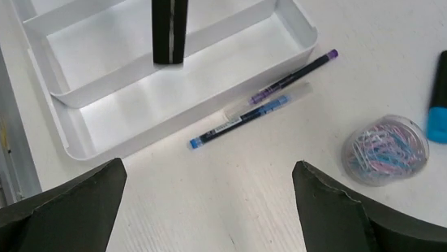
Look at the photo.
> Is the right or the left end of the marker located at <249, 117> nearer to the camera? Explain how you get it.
Ends: right <309, 87>; left <190, 145>
Axis, left to right (right, down, forward): (0.89, -0.43, 0.13)
Result: left
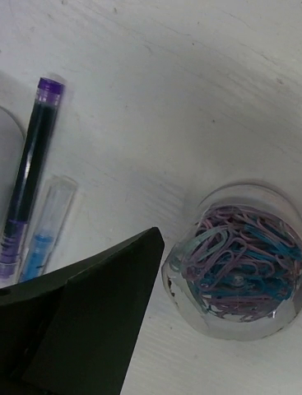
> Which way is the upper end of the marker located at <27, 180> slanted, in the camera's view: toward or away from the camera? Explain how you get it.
Ends: upper <51, 80>; lower <0, 286>
Axis, lower to upper (right, down, forward): (0.30, -0.89, -0.35)
Result: toward
